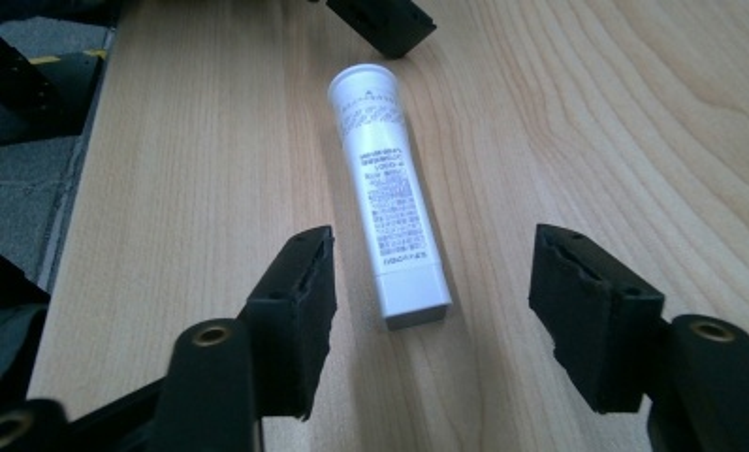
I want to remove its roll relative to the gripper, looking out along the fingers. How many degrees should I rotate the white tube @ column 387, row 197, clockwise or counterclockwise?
Turn it clockwise by 17°

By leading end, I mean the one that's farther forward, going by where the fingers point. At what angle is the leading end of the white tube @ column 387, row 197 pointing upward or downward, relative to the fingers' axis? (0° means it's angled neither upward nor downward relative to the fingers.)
Upward by 47°

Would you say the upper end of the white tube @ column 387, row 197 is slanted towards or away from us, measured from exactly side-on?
Away from us

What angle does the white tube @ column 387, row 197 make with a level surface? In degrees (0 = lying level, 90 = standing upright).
3°

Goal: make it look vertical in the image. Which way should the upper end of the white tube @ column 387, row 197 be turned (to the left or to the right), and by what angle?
Turn it to the right by 14°

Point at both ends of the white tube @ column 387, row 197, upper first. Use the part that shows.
column 356, row 66 and column 418, row 323

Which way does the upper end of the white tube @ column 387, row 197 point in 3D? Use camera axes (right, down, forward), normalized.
x=-0.19, y=-0.88, z=0.44

